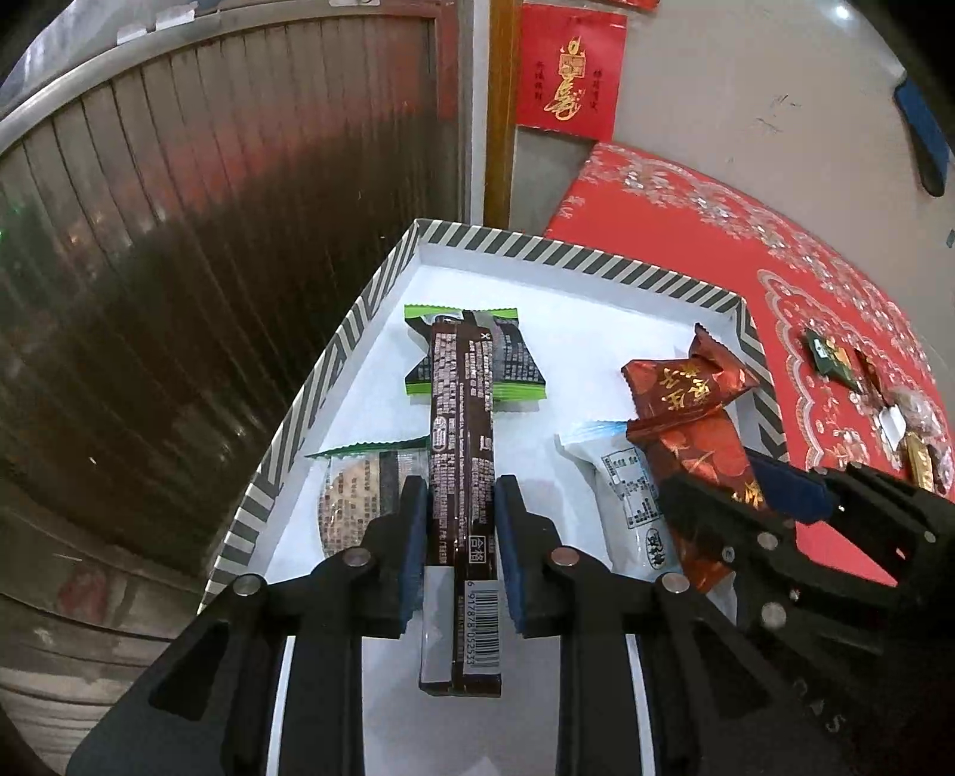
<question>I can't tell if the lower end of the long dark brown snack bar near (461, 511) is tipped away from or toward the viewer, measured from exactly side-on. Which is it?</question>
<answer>toward the viewer</answer>
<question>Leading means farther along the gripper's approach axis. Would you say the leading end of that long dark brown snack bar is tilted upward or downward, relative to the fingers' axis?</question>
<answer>upward</answer>
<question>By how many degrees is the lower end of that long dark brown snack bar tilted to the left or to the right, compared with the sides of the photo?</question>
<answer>to the right by 1 degree</answer>
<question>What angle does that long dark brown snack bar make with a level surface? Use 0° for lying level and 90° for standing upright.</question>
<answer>5 degrees</answer>
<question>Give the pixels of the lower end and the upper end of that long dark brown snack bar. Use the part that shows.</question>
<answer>(465, 696) and (458, 321)</answer>
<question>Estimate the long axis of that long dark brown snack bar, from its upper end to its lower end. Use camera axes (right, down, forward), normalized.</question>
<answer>[0.04, 0.86, -0.51]</answer>
